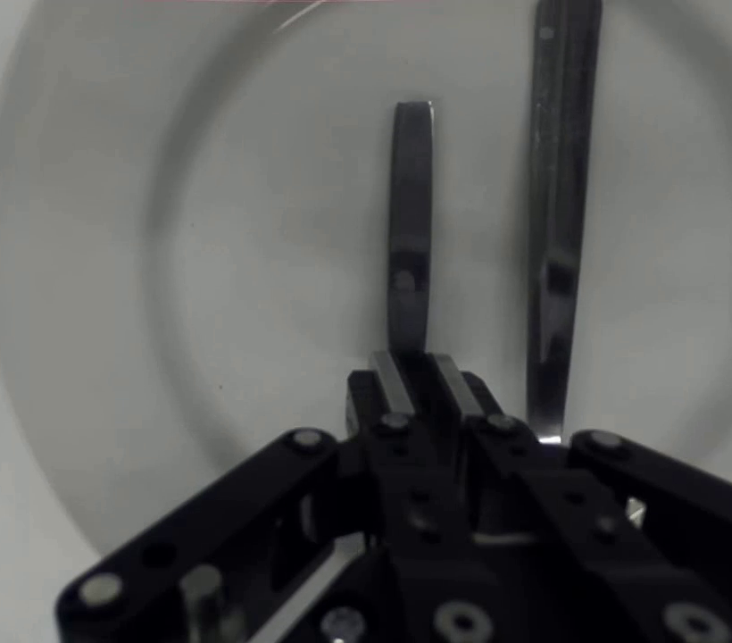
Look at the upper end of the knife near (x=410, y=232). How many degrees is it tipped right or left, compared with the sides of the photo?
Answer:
1° right
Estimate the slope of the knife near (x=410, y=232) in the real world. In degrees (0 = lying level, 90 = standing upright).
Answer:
4°
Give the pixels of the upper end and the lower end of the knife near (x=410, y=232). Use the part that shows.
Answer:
(x=413, y=101) and (x=407, y=357)
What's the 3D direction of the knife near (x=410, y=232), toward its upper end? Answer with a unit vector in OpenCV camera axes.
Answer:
(0.01, -1.00, -0.09)
